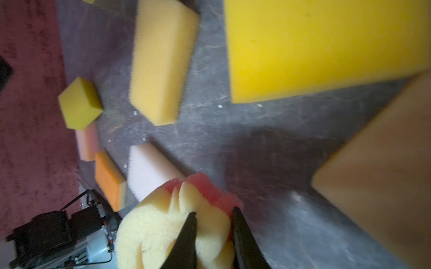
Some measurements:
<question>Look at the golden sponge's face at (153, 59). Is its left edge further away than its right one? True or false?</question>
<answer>true</answer>
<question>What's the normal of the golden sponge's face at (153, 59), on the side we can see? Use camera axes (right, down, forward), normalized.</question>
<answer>[-0.58, 0.14, -0.81]</answer>
